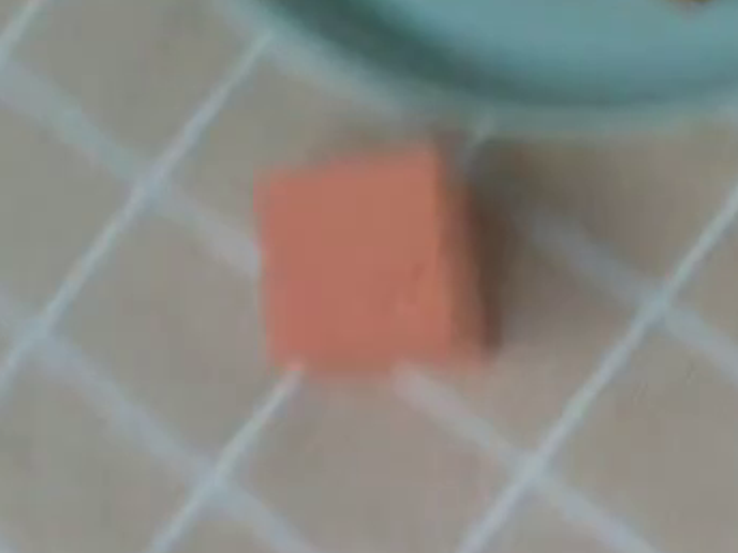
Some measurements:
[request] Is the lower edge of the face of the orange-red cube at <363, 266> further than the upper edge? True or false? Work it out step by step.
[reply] Normal (right, down, forward): (-0.24, -0.17, -0.96)
Result: False
